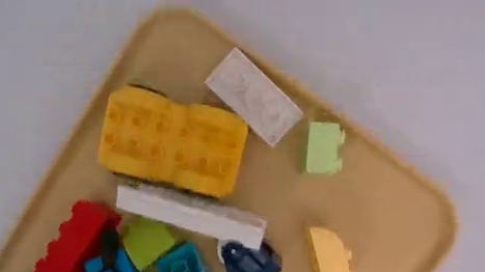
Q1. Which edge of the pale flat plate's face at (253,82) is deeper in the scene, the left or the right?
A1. the left edge

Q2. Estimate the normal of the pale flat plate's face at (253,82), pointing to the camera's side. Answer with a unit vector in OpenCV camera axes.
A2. [-0.19, -0.14, -0.97]

